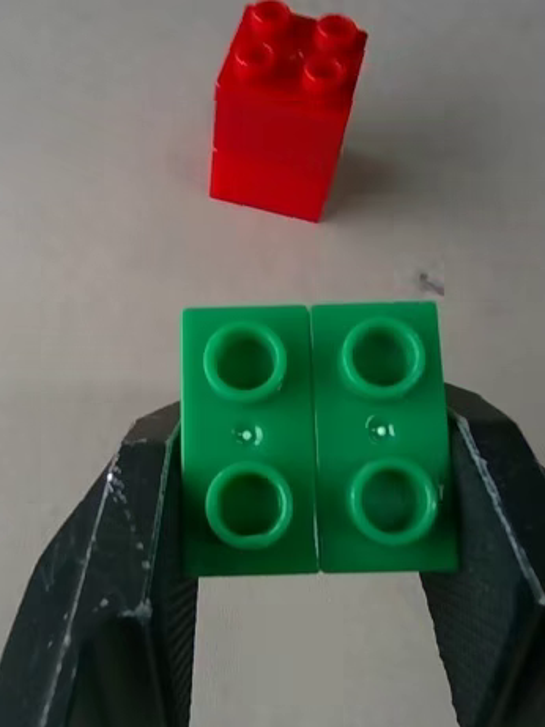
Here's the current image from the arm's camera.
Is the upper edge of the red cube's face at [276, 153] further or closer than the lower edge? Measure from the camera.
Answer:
Closer.
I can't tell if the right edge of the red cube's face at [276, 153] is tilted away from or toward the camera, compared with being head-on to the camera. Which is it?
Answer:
Toward.
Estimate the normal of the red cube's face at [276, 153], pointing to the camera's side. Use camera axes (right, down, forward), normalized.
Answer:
[-0.20, 0.83, -0.52]
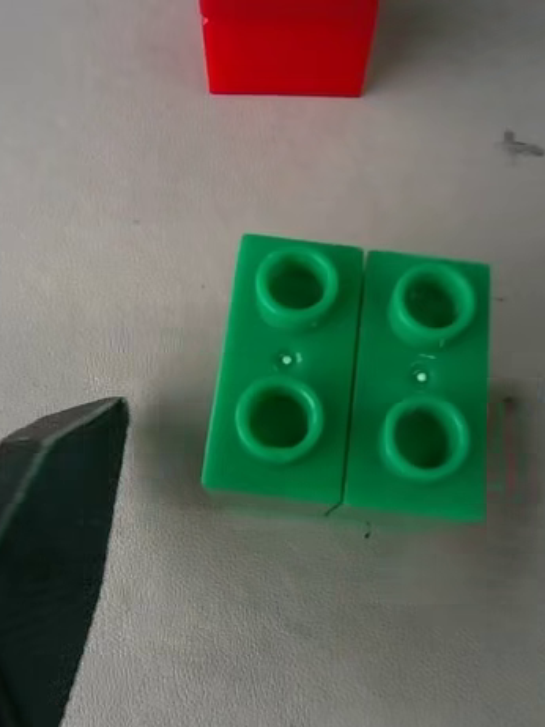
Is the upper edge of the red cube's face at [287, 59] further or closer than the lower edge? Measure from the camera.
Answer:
Closer.
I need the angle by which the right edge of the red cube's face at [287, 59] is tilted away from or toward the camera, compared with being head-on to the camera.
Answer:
3 degrees away.
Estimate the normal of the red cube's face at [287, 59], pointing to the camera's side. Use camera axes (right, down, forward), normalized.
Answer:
[0.02, 0.95, -0.31]
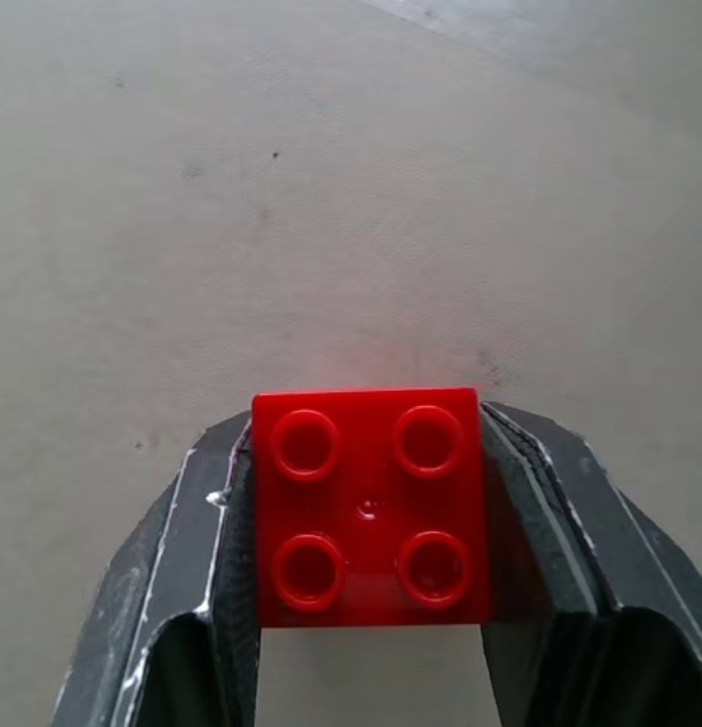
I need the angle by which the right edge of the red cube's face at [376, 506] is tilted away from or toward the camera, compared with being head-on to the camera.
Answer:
3 degrees away.
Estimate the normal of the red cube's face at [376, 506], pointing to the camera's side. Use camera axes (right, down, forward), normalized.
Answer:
[0.00, -0.24, -0.97]
